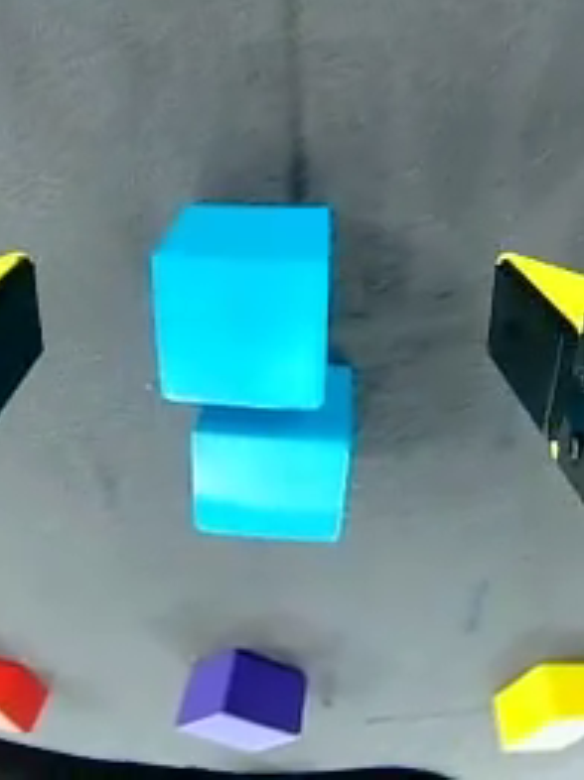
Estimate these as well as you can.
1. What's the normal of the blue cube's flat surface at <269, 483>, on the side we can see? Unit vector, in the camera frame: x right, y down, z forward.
(-0.08, 0.55, -0.83)
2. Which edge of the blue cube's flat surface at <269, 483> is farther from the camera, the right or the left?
The left edge
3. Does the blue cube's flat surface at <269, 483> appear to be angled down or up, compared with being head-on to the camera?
Down
